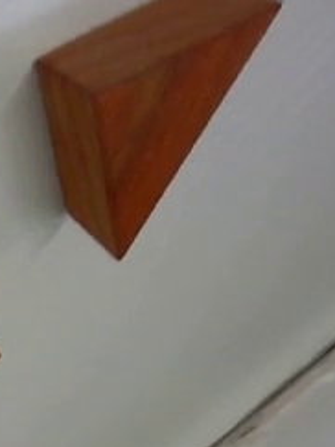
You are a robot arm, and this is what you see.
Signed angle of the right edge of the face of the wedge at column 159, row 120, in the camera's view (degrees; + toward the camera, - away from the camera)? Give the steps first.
Normal (right, down, forward): [0.51, 0.42, -0.75]
Result: -32
